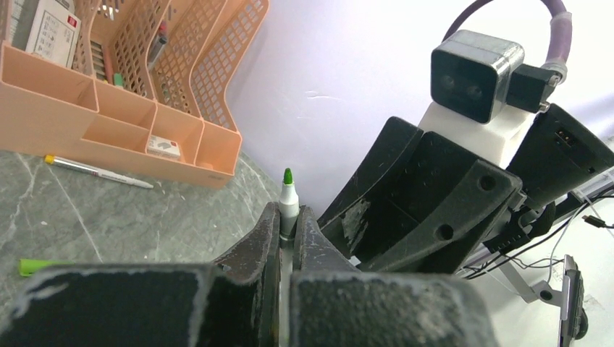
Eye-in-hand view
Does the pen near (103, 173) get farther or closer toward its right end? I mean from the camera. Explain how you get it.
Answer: Ends: right (152, 187); left (44, 157)
Axis, left to right (right, down, forward): [0.62, 0.30, 0.72]
Result: Farther.
